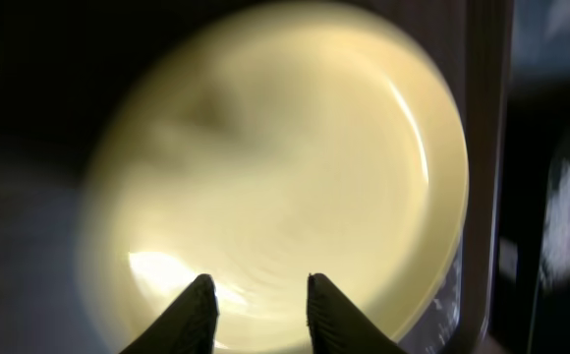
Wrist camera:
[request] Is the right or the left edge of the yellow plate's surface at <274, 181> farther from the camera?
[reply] the right edge
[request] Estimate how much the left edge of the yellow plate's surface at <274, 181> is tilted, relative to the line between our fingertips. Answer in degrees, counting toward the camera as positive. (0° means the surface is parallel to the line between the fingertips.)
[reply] 20
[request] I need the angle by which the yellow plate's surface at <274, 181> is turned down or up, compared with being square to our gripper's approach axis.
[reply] 11° up
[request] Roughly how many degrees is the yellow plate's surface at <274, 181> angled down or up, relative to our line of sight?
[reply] 16° down
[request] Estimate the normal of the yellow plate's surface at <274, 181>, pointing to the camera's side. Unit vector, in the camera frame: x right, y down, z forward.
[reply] (0.42, 0.25, -0.87)
